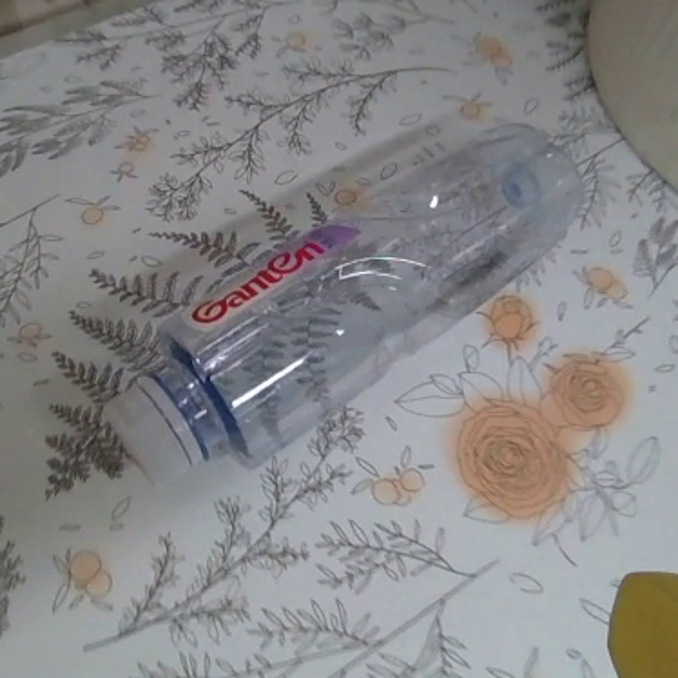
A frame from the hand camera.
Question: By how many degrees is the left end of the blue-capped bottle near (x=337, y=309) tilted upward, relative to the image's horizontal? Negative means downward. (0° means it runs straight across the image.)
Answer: -35

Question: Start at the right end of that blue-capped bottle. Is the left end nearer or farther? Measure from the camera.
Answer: Nearer

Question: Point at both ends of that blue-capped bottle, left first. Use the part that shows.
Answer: (x=129, y=454) and (x=565, y=151)

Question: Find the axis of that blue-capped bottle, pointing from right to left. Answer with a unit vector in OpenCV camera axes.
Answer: x=-0.77, y=0.55, z=-0.34

